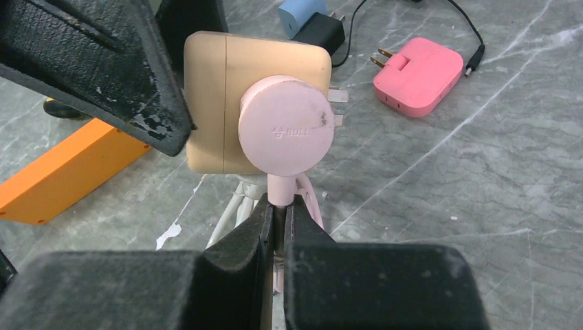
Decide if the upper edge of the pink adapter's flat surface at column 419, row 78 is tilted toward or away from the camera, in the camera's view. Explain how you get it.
Normal (right, down, forward): (-0.30, -0.37, -0.88)
Result: away from the camera
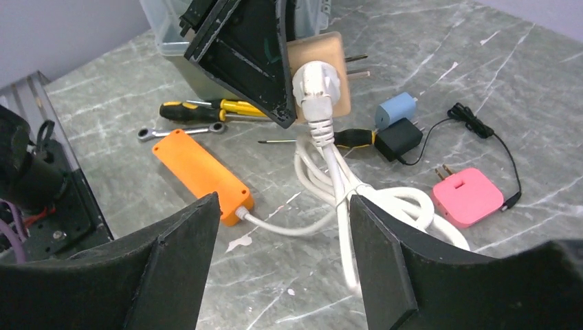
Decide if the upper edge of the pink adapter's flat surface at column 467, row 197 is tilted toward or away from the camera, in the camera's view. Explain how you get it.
Normal (right, down, forward): (-0.16, -0.52, -0.84)
Result: away from the camera
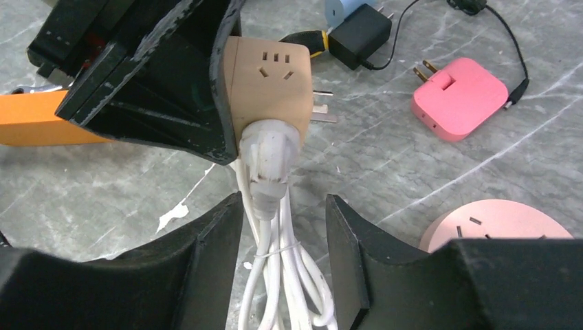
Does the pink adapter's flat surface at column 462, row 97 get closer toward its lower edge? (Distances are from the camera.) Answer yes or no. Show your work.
Normal (right, down, forward): (-0.18, -0.30, -0.94)
Result: yes
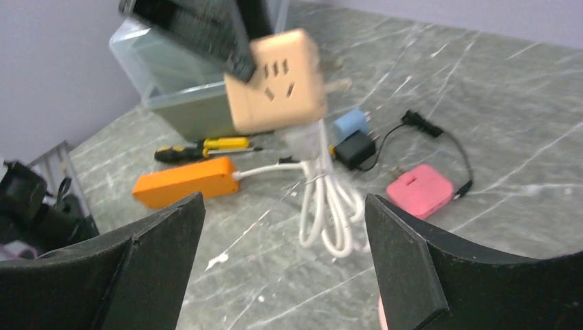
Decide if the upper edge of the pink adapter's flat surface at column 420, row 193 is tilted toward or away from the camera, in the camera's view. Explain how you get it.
Normal (right, down, forward): (-0.30, -0.61, -0.73)
Result: away from the camera
